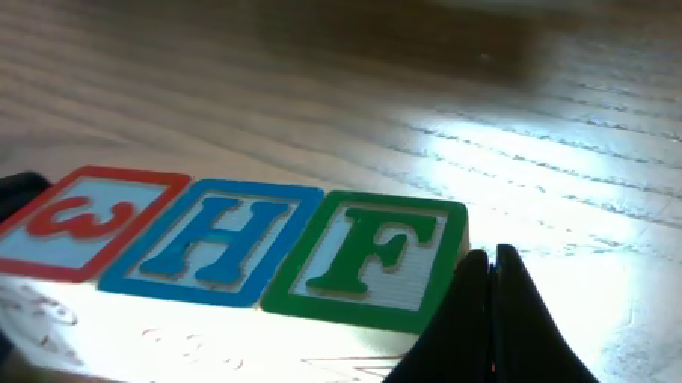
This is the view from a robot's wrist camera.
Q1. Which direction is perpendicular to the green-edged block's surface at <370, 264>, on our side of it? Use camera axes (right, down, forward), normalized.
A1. [-0.20, -0.75, -0.63]

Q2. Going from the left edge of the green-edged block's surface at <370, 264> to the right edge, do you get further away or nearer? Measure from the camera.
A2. nearer

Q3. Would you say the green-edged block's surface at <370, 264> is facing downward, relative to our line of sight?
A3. no

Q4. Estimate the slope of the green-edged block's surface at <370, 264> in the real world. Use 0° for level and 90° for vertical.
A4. 77 deg

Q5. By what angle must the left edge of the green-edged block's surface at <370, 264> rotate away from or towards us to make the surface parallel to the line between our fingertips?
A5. turn it towards us by 2 deg

